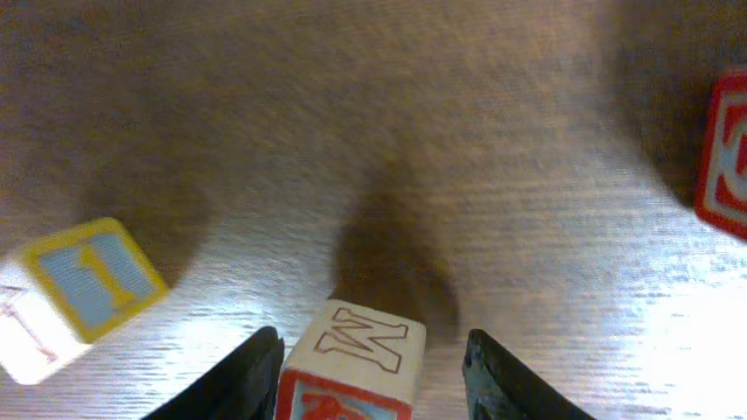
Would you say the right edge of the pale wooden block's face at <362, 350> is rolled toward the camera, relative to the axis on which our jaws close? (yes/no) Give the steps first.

Normal (right, down, forward): [0.19, -0.90, -0.40]
Line between the fingertips: [1.00, 0.01, 0.00]
Result: no

